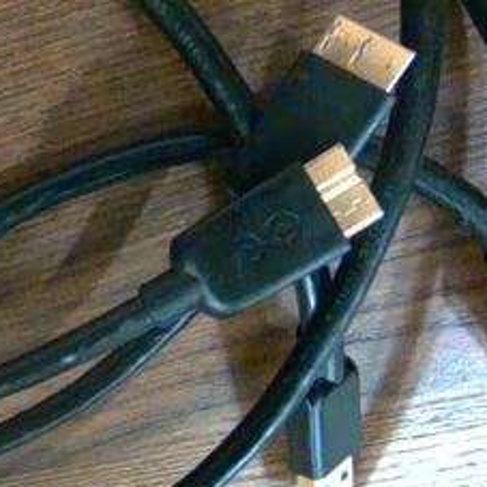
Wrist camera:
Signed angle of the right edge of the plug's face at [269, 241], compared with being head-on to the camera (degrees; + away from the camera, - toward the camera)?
6
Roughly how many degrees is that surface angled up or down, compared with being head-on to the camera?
up by 5 degrees
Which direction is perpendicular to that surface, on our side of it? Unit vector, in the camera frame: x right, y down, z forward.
x=0.07, y=-0.08, z=-0.99
